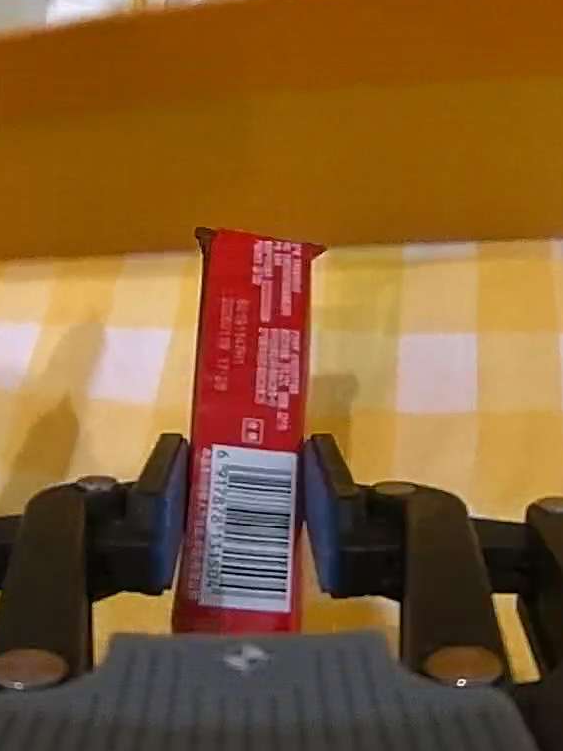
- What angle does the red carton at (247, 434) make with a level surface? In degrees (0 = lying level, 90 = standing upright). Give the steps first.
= Ends: upper (254, 233); lower (239, 634)
Axis, lower to upper (right, down, forward): x=0.02, y=-0.95, z=0.32
Up: x=-0.18, y=-0.47, z=-0.86
Result: 10 deg
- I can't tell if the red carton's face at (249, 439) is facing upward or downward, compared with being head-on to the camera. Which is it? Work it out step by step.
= Normal (right, down, forward): x=0.11, y=-0.31, z=-0.94
Result: Upward
